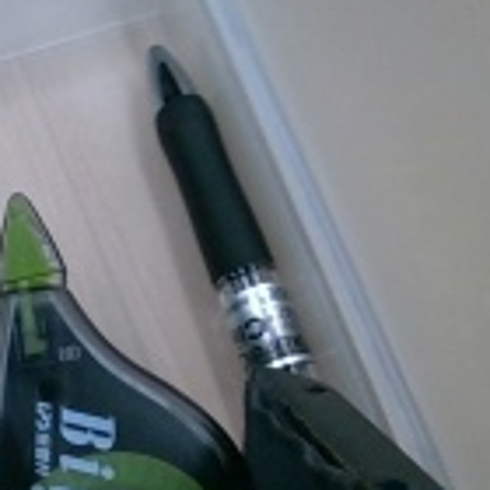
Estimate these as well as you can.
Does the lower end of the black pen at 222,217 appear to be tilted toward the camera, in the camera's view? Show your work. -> Ends: lower 285,381; upper 156,47
Axis, upper to lower (right, down, forward): (0.34, 0.86, -0.38)
Result: yes
